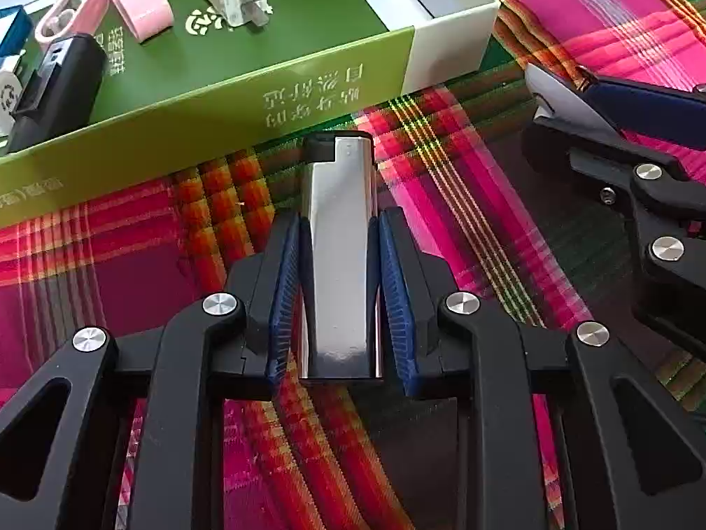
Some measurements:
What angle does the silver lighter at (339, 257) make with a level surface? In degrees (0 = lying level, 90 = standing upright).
4°
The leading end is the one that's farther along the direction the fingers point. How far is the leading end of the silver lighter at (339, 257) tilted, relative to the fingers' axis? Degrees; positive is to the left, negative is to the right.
1
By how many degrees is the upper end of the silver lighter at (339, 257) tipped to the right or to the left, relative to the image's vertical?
To the left by 1°
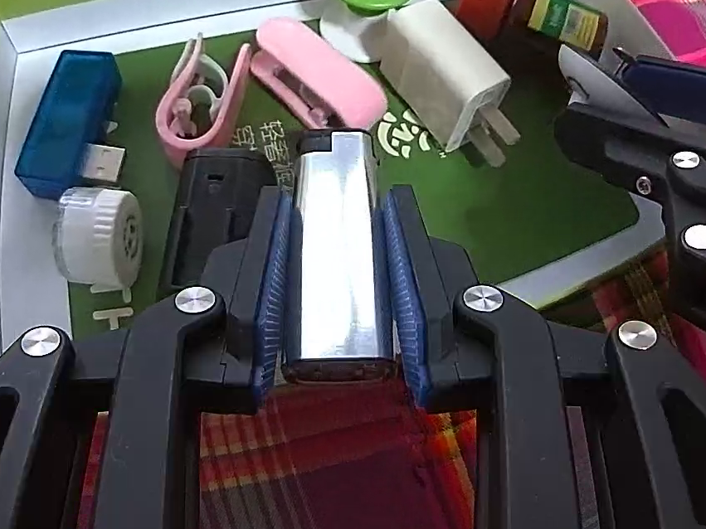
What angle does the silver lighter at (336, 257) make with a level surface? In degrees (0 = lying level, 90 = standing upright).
16°
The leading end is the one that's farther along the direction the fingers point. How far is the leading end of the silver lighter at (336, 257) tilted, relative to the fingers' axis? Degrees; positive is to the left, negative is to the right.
2
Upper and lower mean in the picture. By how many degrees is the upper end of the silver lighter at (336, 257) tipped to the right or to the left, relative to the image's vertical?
To the left by 3°
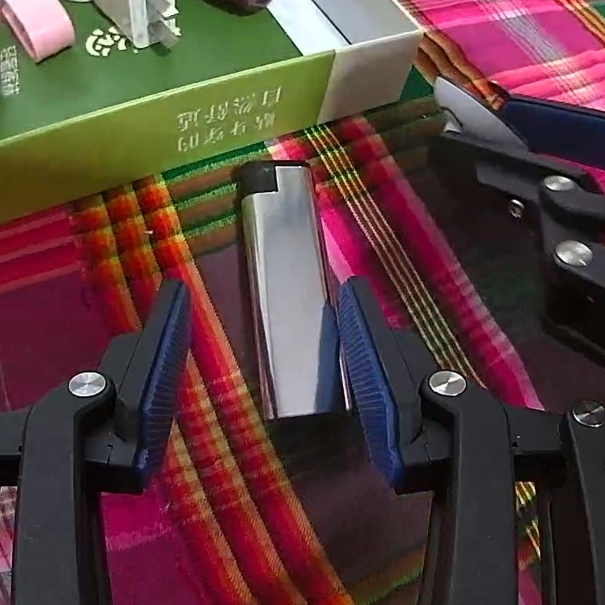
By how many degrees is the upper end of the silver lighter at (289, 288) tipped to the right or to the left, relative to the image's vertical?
To the left by 7°
